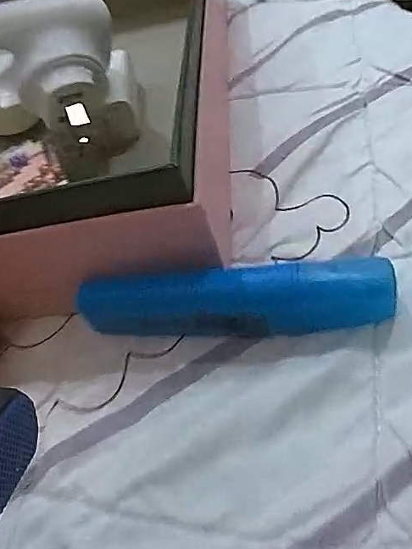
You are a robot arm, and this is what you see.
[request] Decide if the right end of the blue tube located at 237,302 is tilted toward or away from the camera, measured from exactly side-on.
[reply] Toward
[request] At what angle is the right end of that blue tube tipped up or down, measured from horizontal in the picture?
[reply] 4° up
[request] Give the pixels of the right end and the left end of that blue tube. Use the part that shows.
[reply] 396,289 and 77,312
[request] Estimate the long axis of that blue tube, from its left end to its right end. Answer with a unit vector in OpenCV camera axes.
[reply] x=0.96, y=-0.08, z=-0.27
